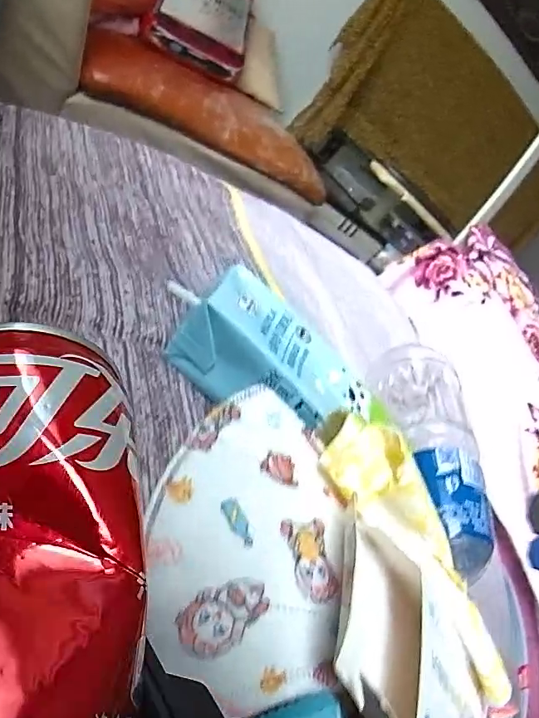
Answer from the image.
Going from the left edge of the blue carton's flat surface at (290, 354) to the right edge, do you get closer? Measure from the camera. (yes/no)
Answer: no
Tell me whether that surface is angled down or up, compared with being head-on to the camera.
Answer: up
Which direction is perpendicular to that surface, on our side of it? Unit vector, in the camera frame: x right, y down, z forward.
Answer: [0.65, -0.56, -0.51]
